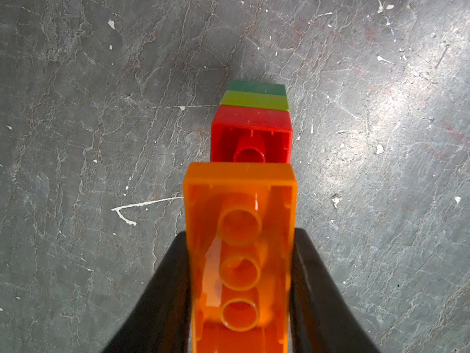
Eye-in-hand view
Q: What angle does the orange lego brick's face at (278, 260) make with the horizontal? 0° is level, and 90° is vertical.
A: 10 deg
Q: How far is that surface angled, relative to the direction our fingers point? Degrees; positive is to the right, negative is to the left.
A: -2
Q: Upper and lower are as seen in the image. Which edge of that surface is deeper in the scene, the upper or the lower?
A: lower
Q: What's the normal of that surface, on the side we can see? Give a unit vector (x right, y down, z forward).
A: x=-0.05, y=0.40, z=-0.92
